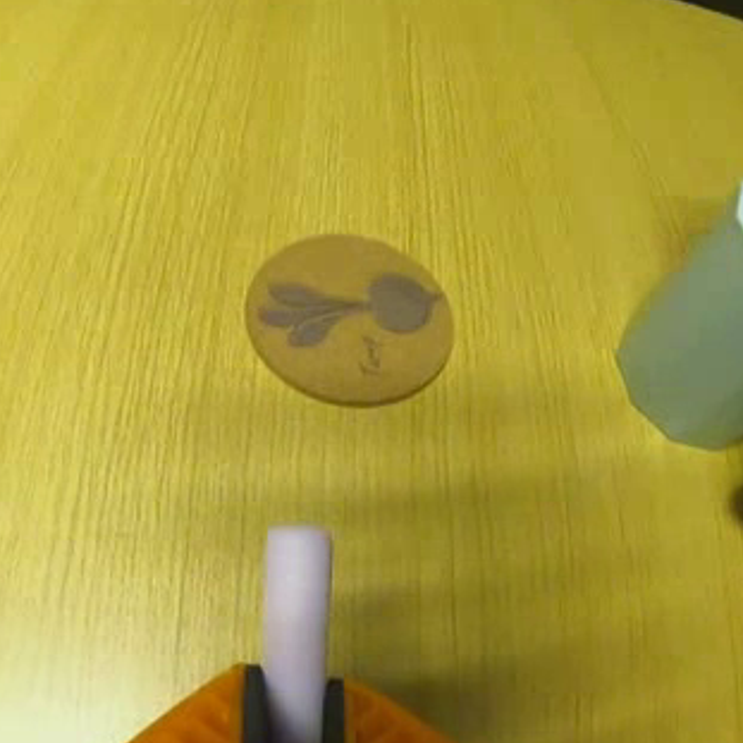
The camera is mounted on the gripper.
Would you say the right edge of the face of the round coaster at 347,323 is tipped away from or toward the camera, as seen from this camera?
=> Away from the camera
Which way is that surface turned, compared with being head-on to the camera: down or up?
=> Up
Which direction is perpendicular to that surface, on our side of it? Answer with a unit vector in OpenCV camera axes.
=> x=0.18, y=-0.50, z=-0.85
